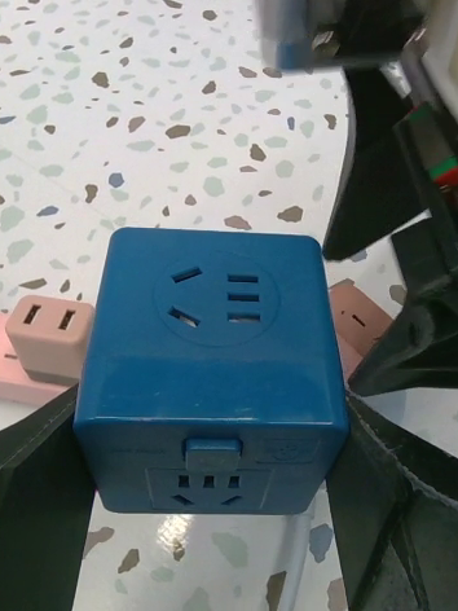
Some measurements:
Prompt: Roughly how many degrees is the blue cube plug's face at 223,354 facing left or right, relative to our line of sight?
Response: Right by 3 degrees.

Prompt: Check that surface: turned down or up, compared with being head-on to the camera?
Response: Up.

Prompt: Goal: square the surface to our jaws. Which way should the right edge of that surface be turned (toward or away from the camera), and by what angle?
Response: Turn it toward the camera by 3 degrees.

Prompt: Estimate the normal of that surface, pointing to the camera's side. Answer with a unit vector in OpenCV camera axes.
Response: (0.06, -0.64, -0.77)

